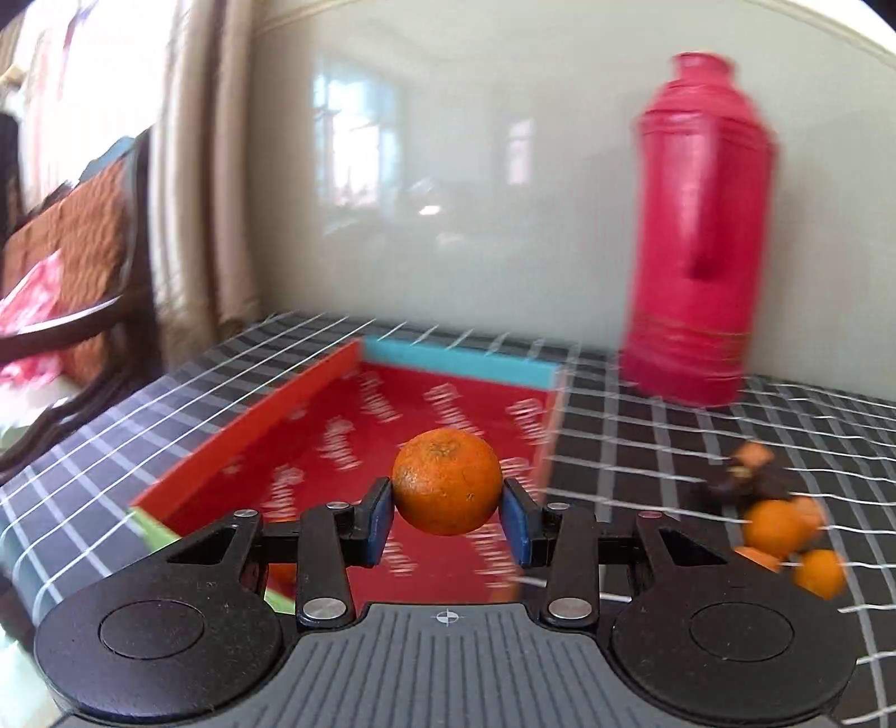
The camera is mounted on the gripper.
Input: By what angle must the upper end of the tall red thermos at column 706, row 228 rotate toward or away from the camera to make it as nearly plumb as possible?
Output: Turn it away from the camera by 2°
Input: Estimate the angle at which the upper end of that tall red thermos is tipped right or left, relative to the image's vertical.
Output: Right by 5°
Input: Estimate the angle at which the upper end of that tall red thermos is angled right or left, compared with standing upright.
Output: Left by 1°
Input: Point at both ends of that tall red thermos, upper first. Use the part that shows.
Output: column 705, row 52 and column 676, row 403
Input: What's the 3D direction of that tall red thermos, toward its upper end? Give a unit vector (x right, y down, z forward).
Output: x=-0.03, y=-0.91, z=-0.42
